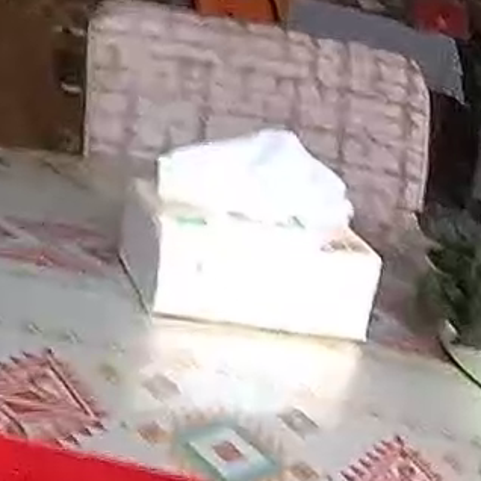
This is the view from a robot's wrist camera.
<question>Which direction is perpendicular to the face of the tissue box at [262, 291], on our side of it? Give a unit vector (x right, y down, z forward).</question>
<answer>x=0.32, y=0.31, z=-0.89</answer>
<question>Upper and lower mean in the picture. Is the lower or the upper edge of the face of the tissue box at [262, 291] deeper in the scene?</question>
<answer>lower</answer>
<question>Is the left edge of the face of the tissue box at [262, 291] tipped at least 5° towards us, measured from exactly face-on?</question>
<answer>yep</answer>
